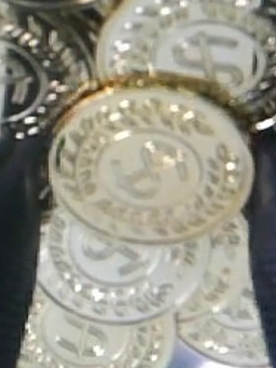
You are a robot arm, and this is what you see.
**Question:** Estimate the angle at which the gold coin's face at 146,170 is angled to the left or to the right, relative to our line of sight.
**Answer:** Left by 6 deg.

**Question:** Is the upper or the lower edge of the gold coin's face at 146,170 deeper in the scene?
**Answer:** Lower.

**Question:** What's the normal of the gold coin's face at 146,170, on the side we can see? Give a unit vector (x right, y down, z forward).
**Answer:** (-0.09, 0.62, -0.78)

